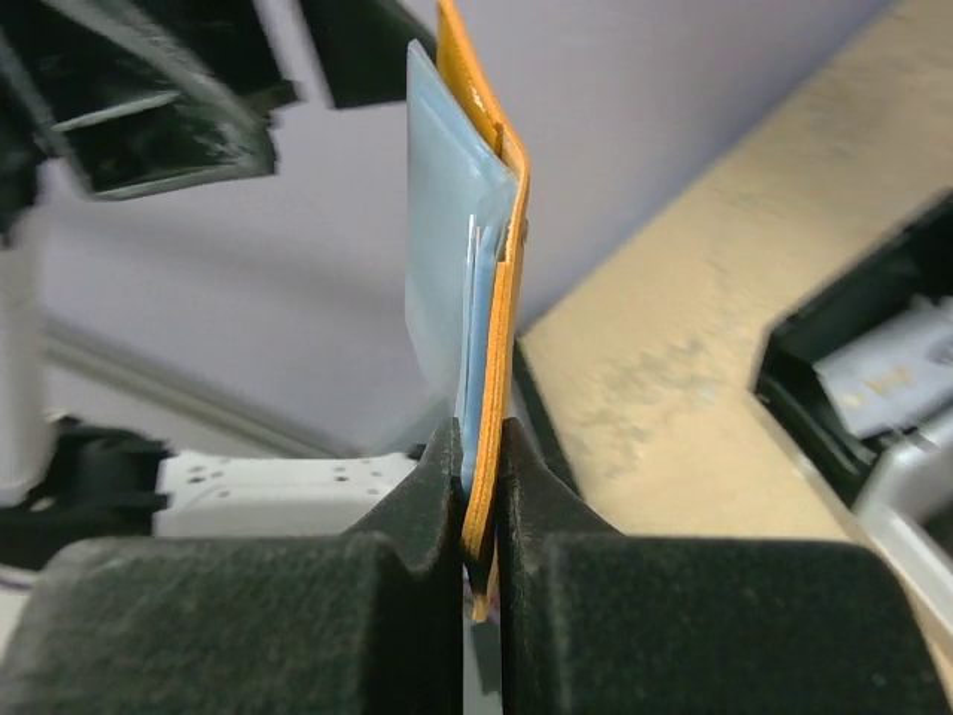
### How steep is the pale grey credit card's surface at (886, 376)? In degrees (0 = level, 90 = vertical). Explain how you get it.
Normal (right, down, forward): [-0.66, -0.47, -0.58]
Up: [-0.70, -0.44, -0.56]
Result: 3 deg

